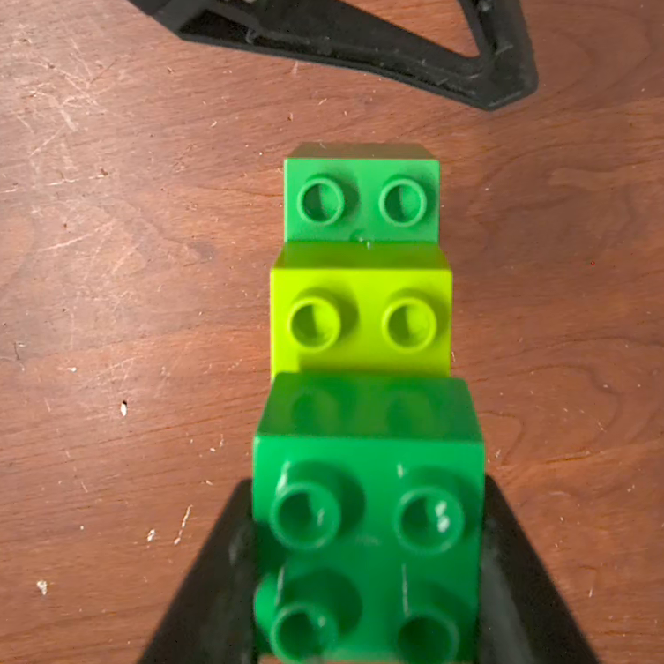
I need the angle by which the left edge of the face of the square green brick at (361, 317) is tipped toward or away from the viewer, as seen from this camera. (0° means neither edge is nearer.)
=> 3° away
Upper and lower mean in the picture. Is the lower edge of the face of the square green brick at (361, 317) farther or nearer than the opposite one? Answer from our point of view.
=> Farther
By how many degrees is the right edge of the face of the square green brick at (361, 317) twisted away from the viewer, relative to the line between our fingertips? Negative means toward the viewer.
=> -2
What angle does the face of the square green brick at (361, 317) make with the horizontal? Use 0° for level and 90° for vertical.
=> 4°
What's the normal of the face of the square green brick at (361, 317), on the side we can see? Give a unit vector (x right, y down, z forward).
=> x=-0.10, y=0.34, z=-0.94
